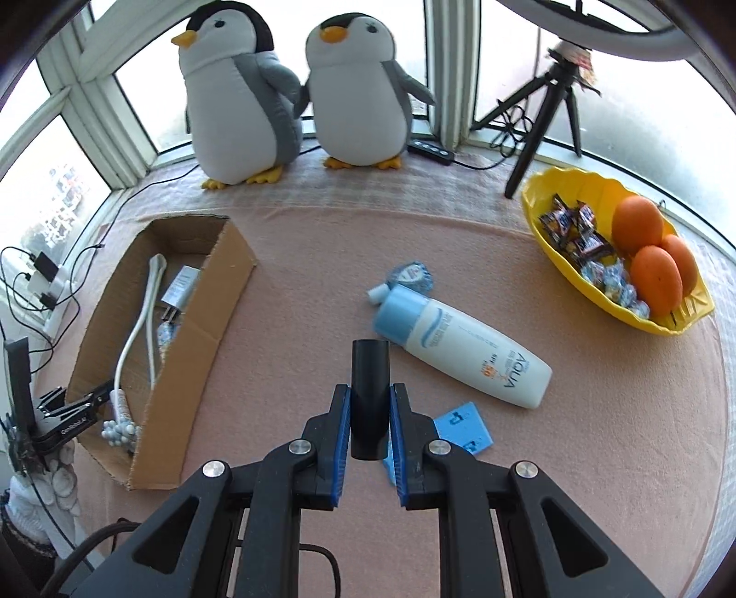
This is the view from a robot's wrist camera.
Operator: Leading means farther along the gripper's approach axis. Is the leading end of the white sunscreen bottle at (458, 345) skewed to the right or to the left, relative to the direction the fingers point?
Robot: To the left
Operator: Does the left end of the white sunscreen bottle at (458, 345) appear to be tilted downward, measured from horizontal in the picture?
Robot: No
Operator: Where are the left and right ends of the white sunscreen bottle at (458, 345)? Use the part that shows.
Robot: (370, 297) and (544, 395)
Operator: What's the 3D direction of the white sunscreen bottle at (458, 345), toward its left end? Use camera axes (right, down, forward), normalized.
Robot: [-0.84, -0.46, 0.28]
